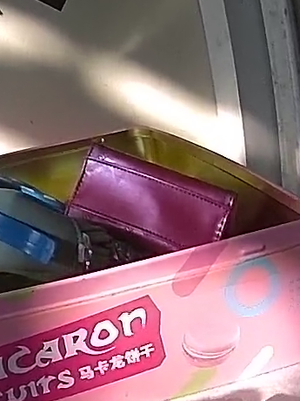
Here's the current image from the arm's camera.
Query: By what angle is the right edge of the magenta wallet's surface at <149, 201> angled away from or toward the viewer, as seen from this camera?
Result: toward by 11 deg
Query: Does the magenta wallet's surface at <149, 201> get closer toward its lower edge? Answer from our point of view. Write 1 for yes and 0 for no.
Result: 1
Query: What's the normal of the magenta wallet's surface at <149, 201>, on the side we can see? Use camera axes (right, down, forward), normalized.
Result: x=-0.18, y=-0.21, z=-0.96
